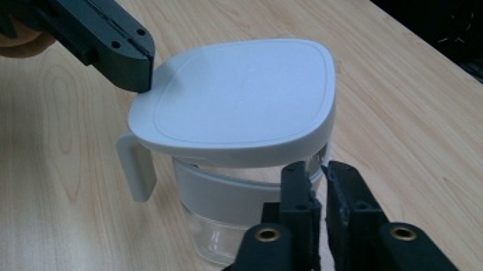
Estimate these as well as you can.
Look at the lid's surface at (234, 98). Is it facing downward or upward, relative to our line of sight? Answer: Upward.
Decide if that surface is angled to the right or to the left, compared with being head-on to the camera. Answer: To the left.
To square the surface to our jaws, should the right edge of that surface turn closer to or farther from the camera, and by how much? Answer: Turn it farther from the camera by 1 deg.
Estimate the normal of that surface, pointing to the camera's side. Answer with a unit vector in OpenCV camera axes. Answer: [-0.14, -0.67, -0.73]
